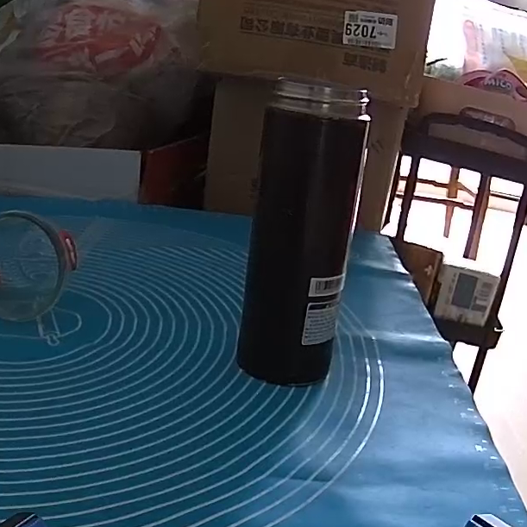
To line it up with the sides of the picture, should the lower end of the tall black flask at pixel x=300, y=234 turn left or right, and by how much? Turn it right by 8 degrees
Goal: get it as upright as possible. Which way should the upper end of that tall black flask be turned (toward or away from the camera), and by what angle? Turn it toward the camera by 1 degree
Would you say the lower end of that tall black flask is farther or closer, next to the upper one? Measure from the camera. Farther
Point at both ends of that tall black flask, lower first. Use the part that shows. x=280, y=385 and x=319, y=84
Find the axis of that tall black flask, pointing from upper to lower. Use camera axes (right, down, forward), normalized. x=-0.11, y=0.94, z=0.32
